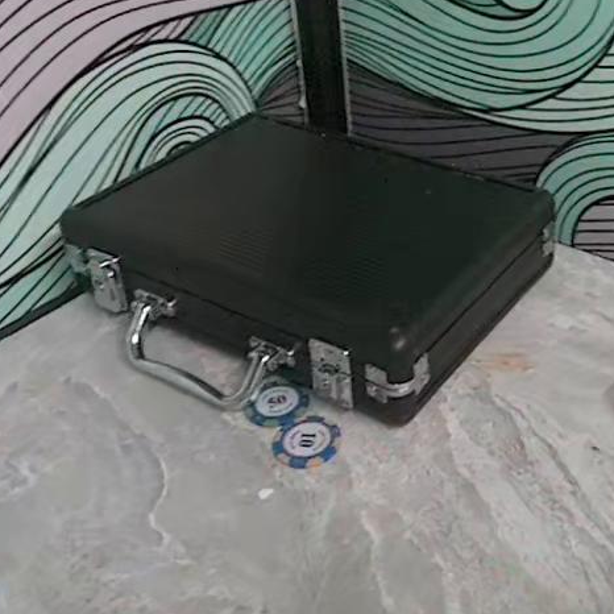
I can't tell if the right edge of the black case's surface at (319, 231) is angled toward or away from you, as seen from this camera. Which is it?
Toward.
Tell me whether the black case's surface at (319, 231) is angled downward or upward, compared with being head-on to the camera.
Up.
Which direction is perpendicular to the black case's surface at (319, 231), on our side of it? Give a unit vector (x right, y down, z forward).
x=-0.12, y=-0.82, z=-0.56
